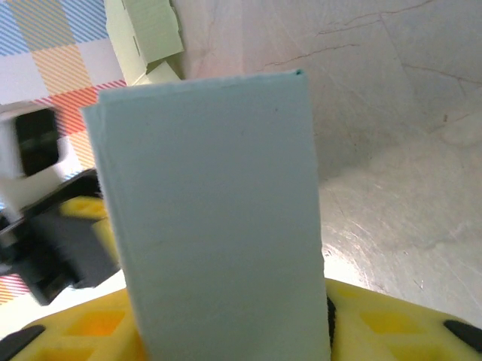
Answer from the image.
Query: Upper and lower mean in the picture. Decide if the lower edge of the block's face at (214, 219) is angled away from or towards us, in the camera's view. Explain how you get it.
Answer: Normal (right, down, forward): x=0.15, y=0.15, z=-0.98
Result: away
